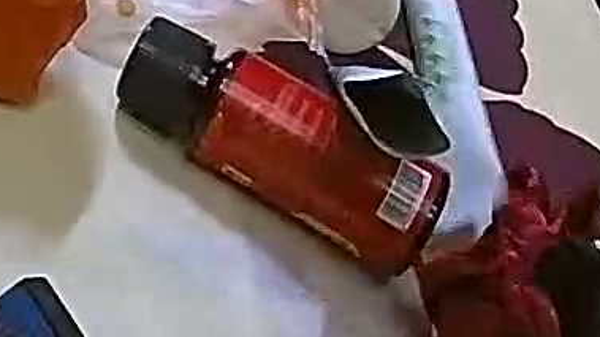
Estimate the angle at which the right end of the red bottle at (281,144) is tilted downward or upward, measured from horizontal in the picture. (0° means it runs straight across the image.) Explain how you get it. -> Ends: right (426,239); left (130,53)
Result: down by 32 degrees
